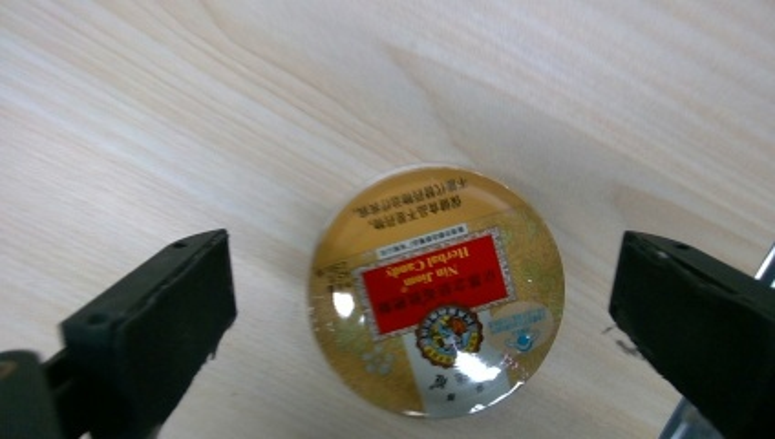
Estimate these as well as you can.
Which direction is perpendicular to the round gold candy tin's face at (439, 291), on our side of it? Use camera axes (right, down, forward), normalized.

x=0.04, y=0.08, z=-1.00

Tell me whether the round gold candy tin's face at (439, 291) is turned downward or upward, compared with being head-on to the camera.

downward

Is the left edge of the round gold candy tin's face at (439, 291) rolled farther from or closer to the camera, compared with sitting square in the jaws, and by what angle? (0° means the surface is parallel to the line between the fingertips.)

closer to the camera by 2°

